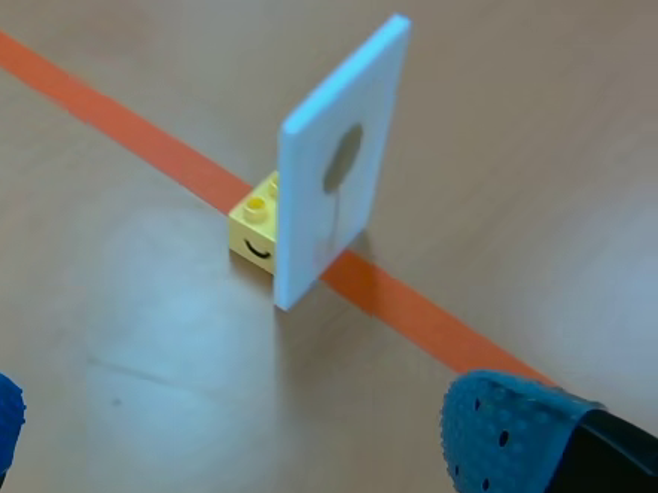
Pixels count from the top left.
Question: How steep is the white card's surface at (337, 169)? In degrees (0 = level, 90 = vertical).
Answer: 86 deg

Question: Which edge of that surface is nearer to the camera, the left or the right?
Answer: left

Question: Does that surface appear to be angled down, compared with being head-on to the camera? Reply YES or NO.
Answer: YES

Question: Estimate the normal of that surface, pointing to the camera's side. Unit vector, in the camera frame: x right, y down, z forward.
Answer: (0.82, 0.47, -0.32)

